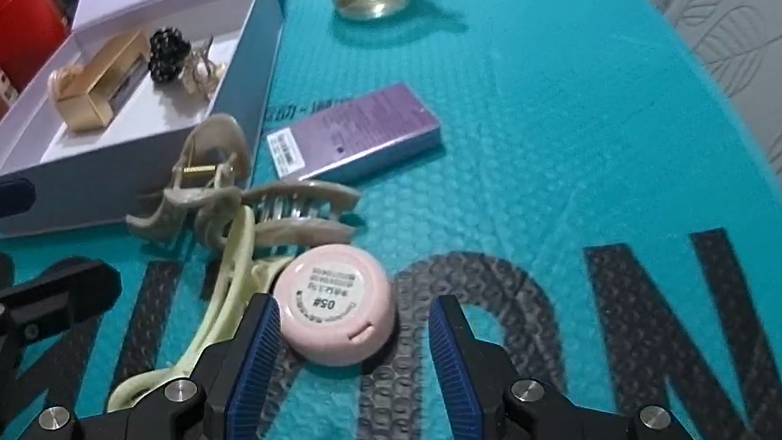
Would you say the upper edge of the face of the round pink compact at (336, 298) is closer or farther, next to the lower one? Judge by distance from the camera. Farther.
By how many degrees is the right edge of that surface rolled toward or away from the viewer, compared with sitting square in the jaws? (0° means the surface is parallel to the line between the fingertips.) Toward the viewer by 11 degrees.
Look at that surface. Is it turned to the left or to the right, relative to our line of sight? To the left.
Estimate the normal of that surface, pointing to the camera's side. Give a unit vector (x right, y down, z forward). (-0.13, -0.58, -0.81)
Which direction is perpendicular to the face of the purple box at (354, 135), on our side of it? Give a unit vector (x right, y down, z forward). (-0.12, -0.60, -0.79)
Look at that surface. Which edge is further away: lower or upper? The upper edge.
